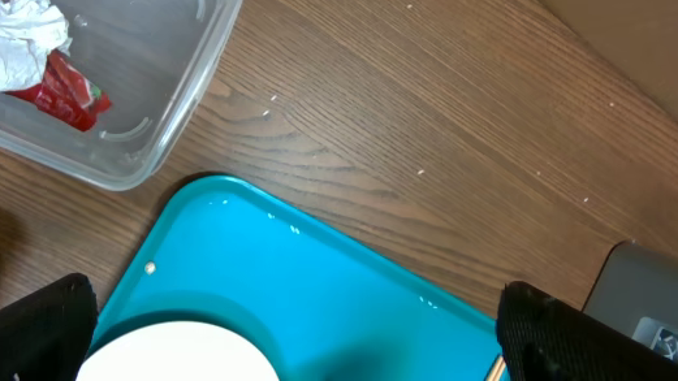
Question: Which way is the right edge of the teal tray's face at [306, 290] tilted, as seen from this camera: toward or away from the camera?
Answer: Away

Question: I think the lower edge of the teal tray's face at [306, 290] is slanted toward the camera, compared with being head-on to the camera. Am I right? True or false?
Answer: False

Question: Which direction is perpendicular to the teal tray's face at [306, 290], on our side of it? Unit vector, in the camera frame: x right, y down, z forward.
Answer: [0.36, 0.14, -0.92]

